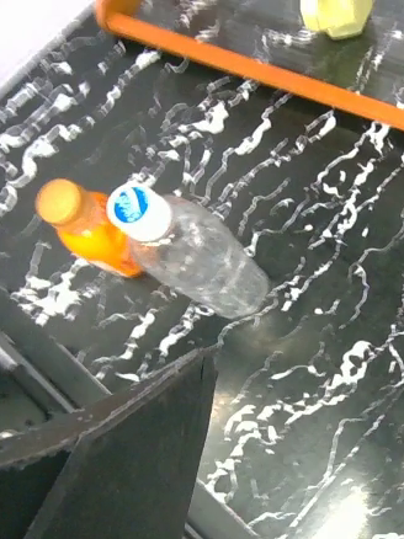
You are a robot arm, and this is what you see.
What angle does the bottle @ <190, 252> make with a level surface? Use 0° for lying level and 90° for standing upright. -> 79 degrees.
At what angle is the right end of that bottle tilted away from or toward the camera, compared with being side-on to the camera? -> 52 degrees away from the camera.
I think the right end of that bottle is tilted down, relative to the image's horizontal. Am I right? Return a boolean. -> True
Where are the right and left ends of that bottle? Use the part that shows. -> <259, 307> and <114, 191>
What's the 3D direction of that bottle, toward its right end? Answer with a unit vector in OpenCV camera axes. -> [0.48, 0.38, 0.79]
